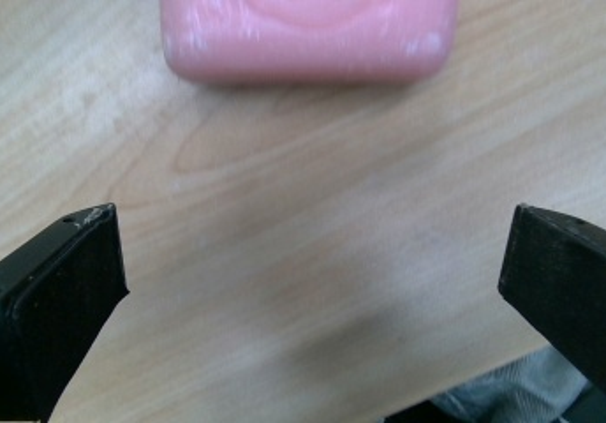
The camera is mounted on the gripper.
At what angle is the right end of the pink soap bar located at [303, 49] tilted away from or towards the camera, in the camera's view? away by 4°
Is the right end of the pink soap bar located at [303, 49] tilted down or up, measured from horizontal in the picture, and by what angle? 0°
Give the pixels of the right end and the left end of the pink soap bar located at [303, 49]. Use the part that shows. [451, 50] and [163, 48]
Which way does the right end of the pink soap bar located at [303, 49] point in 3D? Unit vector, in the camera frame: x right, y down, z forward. (1.00, 0.01, 0.07)
